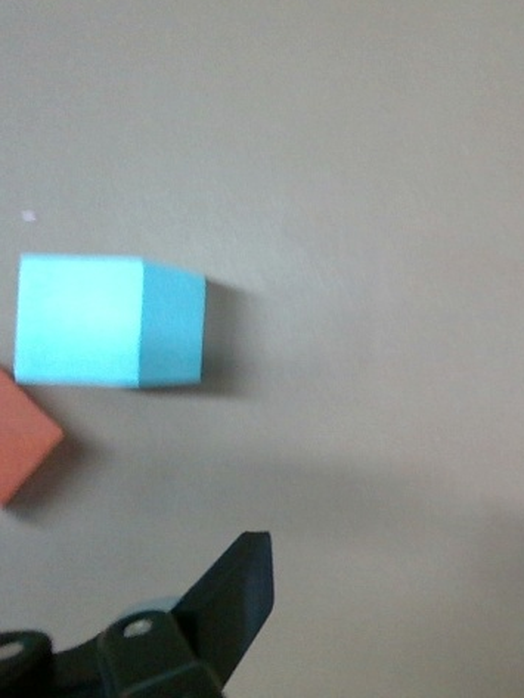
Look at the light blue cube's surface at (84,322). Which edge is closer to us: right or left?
The right edge.
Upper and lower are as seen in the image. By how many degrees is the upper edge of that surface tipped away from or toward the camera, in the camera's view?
5 degrees away from the camera.
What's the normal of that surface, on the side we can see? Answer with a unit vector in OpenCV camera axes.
x=-0.37, y=-0.03, z=-0.93
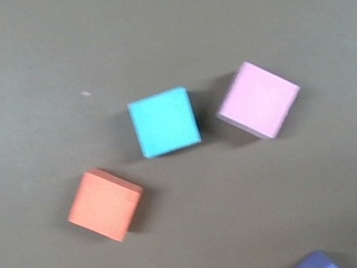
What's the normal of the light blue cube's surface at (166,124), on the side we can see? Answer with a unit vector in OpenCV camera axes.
x=0.02, y=-0.01, z=-1.00
